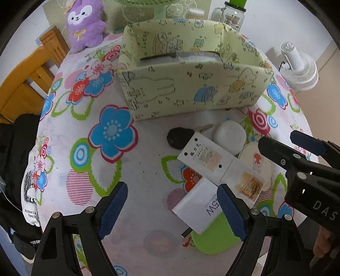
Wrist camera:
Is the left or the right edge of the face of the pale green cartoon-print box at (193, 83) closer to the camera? the left edge
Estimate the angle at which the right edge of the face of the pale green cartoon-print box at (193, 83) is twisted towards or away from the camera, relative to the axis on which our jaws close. away from the camera by 11 deg
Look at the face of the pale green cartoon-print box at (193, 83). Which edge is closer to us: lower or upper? the upper edge
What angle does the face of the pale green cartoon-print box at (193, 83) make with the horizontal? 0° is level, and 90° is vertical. 89 deg
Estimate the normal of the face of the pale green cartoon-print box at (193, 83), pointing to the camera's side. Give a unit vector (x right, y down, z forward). [0.18, 0.92, -0.35]
